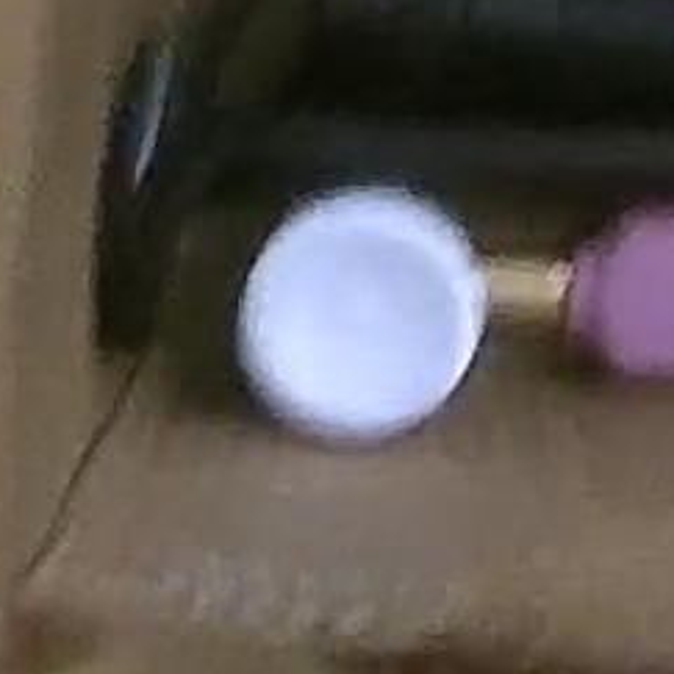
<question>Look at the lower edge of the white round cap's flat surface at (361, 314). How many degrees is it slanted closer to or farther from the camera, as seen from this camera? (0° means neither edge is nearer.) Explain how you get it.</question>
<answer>Normal (right, down, forward): [0.03, 0.11, -0.99]
Result: 5° farther.</answer>
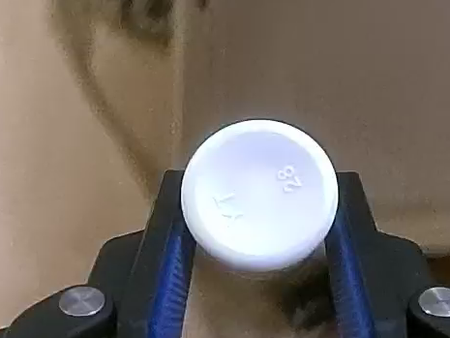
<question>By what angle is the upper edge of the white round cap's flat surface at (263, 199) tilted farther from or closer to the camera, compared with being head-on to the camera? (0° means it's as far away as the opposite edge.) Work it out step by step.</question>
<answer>Normal (right, down, forward): [-0.04, -0.25, -0.97]
Result: 12° farther.</answer>
